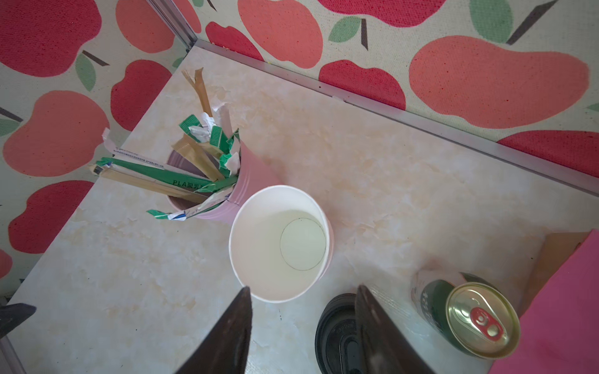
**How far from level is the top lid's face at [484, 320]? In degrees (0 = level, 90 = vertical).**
2 deg

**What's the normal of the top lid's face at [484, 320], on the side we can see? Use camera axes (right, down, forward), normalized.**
[-0.27, -0.26, -0.93]

